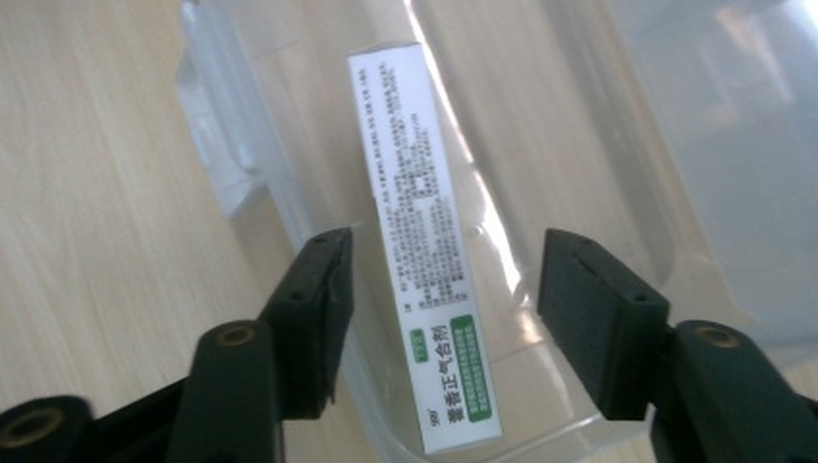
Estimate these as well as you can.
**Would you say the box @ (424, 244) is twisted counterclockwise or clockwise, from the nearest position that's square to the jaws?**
counterclockwise

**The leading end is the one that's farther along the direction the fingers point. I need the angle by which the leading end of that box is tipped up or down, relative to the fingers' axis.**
71 degrees up

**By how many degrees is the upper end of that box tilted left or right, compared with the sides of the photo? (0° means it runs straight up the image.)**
12 degrees left

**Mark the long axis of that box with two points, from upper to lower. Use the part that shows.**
(382, 49) and (466, 447)

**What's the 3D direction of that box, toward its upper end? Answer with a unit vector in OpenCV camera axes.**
[-0.21, -0.98, 0.02]

